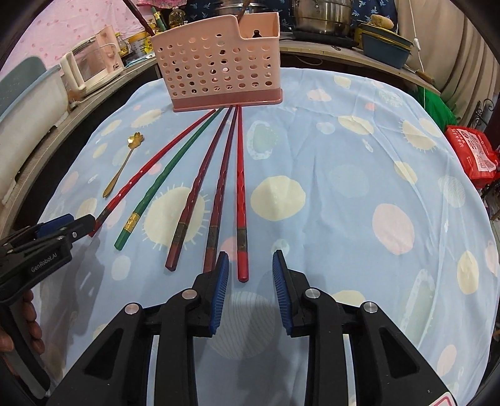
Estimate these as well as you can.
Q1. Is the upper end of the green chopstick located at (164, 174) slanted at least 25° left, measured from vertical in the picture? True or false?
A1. False.

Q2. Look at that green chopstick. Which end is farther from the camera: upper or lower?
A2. Upper.

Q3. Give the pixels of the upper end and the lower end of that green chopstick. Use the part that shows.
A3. (222, 107) and (116, 249)

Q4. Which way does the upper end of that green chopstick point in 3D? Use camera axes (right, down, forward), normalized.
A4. (0.34, -0.78, 0.52)

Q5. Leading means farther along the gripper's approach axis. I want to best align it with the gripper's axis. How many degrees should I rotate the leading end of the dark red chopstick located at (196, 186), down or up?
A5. Turn it down by 43°.

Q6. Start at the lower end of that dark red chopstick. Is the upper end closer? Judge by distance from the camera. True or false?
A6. False.

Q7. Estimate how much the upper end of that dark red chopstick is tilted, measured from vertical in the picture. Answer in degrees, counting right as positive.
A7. 21

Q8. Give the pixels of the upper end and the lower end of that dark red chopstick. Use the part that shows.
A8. (231, 106) and (169, 270)

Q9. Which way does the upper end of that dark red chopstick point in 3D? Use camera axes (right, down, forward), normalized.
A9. (0.14, -0.82, 0.56)

